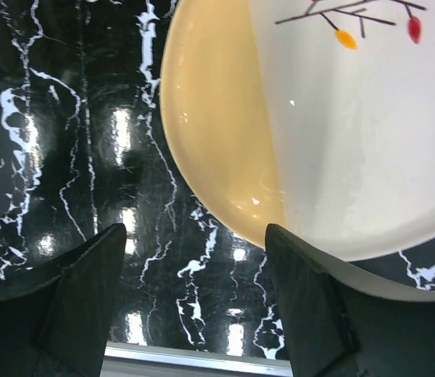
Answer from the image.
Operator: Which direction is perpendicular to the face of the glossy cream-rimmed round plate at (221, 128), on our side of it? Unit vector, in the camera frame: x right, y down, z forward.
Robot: x=-0.01, y=0.27, z=-0.96
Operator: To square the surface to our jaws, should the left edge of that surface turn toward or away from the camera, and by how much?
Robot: turn it toward the camera by 4°
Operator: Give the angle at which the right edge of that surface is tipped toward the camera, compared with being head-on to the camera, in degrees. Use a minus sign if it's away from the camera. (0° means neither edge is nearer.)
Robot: 0
